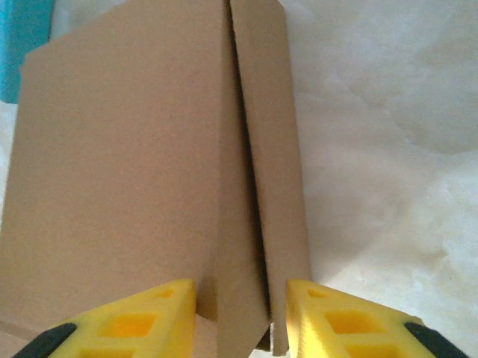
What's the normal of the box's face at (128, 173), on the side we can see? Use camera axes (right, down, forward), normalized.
[-0.51, -0.09, -0.86]
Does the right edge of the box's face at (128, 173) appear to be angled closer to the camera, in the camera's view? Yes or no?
yes
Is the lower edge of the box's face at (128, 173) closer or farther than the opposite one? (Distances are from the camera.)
closer
